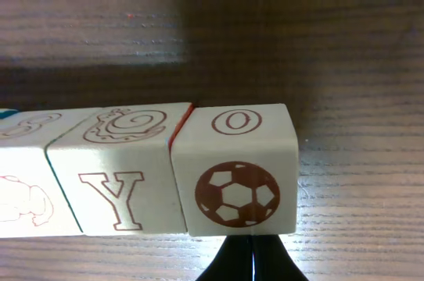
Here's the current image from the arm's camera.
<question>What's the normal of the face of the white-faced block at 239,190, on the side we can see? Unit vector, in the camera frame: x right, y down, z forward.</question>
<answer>x=-0.12, y=0.44, z=-0.89</answer>
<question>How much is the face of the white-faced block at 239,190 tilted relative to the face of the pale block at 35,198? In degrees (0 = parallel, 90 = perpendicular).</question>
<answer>1°</answer>
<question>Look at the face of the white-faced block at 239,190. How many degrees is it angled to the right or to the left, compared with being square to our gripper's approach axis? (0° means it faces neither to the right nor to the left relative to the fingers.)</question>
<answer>to the right by 1°</answer>
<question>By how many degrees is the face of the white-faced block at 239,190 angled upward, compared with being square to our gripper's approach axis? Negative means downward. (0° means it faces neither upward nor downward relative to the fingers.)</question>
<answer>-1</answer>
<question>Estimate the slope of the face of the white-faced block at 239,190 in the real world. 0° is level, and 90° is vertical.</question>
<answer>1°</answer>
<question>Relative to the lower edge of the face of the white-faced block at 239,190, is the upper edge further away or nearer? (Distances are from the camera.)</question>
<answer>nearer</answer>
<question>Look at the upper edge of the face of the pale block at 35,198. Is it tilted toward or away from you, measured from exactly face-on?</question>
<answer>toward me</answer>
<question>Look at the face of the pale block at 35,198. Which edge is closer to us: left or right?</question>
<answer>the right edge</answer>
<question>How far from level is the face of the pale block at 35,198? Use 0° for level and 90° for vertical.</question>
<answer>1°</answer>
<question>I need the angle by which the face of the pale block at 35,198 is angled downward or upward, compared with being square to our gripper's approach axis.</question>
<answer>downward by 1°</answer>
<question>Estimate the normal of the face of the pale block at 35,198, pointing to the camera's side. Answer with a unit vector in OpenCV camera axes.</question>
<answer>x=-0.13, y=0.43, z=-0.89</answer>
